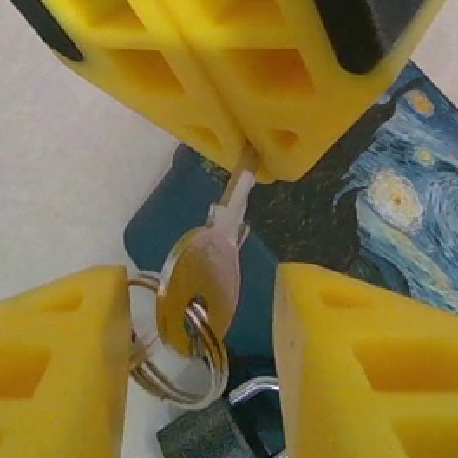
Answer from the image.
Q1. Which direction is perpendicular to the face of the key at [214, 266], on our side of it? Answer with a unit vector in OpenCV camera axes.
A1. (0.75, 0.08, -0.66)

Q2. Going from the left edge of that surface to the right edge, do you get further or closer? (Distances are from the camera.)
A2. Further.

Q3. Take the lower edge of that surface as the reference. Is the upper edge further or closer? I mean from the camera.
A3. Closer.

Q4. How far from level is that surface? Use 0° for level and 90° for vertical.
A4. 35°.

